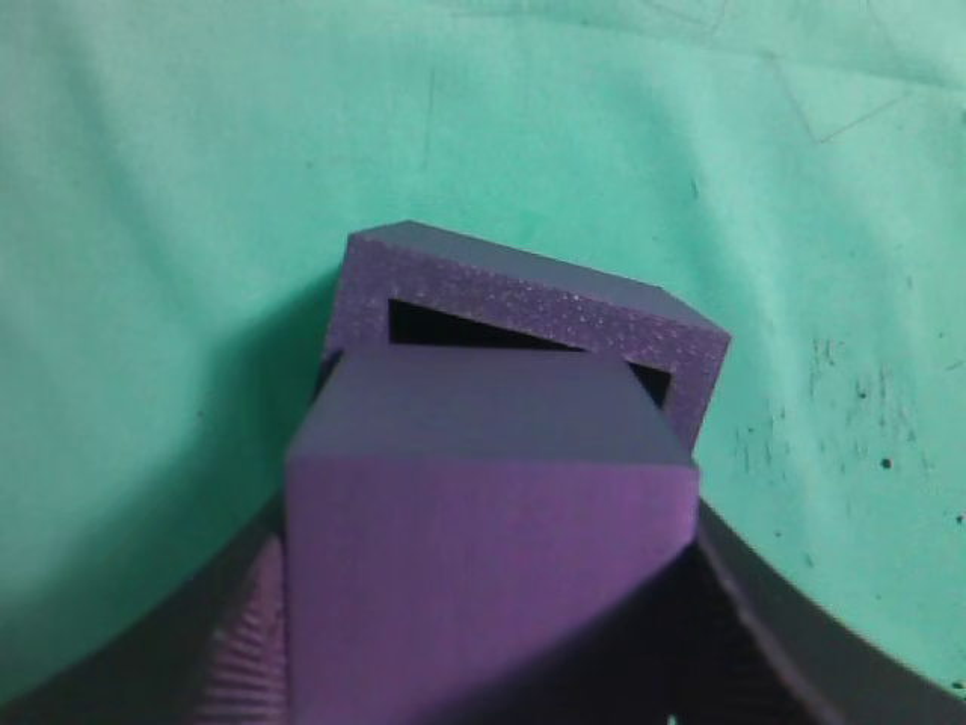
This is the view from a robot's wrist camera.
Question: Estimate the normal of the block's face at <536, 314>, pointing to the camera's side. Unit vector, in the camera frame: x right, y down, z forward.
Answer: (-0.07, 0.26, -0.96)

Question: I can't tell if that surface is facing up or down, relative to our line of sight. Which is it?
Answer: Down.

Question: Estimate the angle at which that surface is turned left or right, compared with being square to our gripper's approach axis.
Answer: Left by 5 degrees.

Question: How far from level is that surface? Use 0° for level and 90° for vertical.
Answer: 5 degrees.

